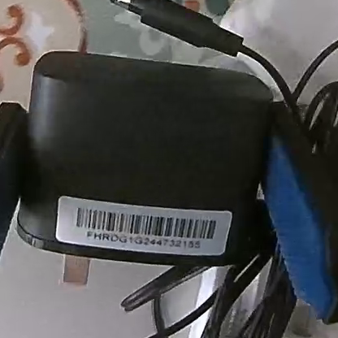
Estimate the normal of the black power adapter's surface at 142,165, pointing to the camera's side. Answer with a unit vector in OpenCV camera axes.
(-0.01, 0.06, -1.00)
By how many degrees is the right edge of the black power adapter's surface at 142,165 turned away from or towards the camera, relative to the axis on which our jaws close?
towards by 4 degrees
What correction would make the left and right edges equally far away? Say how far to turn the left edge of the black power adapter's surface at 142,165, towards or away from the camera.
turn it towards the camera by 3 degrees
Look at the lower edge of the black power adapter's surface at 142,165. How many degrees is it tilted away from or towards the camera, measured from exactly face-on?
away by 3 degrees
